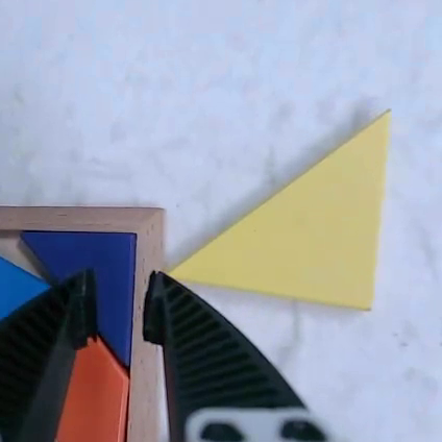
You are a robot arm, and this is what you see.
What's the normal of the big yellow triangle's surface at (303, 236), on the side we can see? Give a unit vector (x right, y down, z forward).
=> (0.02, -0.14, -0.99)
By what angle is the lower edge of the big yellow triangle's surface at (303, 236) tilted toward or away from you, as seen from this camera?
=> Toward by 6 degrees
